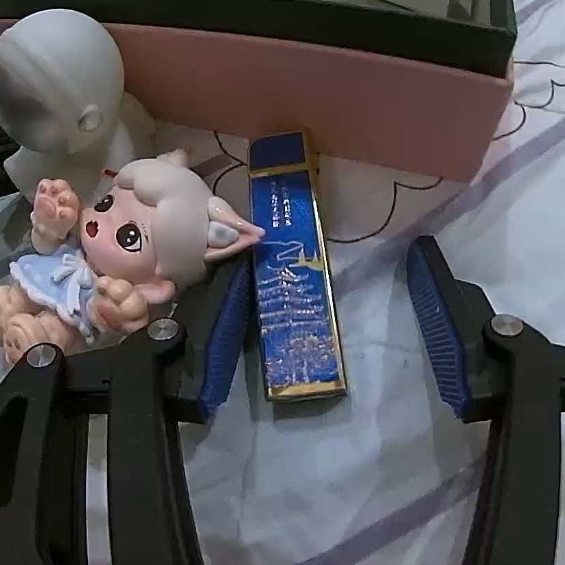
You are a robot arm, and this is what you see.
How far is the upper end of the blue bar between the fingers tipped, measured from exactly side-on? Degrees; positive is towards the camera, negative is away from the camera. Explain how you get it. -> Ends: upper x=279, y=133; lower x=305, y=401
Axis, lower to upper (right, down, forward): [-0.08, -0.95, 0.29]
Result: -21
